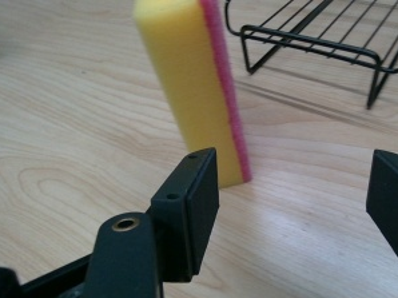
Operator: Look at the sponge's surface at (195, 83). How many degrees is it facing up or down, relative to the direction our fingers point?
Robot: 32 degrees down.
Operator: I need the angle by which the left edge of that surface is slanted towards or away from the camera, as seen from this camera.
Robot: 1 degree towards the camera.
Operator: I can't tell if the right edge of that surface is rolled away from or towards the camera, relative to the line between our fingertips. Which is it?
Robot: Away from the camera.
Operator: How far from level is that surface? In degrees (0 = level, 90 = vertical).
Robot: 89 degrees.
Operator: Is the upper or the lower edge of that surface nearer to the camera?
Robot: The upper edge.
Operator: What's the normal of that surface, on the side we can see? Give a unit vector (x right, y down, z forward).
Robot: (0.03, 0.73, -0.69)
